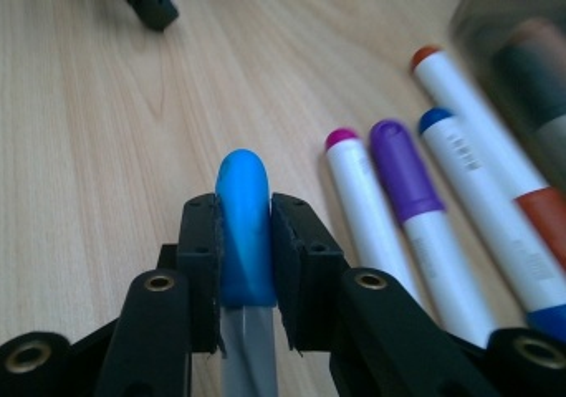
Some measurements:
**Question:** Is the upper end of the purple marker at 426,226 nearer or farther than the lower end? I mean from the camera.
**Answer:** Farther.

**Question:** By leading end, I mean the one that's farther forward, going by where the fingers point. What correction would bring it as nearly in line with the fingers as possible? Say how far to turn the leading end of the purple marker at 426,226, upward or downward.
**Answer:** Turn it 44° down.

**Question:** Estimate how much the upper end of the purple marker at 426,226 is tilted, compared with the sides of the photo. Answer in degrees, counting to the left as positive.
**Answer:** 24

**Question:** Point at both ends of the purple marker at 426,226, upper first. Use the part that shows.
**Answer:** 379,122 and 480,347

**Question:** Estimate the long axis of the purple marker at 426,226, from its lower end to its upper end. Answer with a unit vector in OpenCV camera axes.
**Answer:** (-0.22, -0.87, 0.43)

